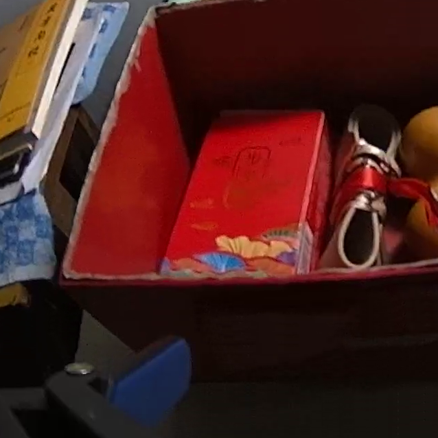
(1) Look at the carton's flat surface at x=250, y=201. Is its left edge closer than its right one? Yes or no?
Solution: no
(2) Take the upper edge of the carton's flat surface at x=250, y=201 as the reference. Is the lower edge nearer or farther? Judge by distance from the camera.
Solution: nearer
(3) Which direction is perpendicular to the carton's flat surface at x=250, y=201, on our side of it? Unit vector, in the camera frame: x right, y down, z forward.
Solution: [-0.34, -0.54, -0.77]
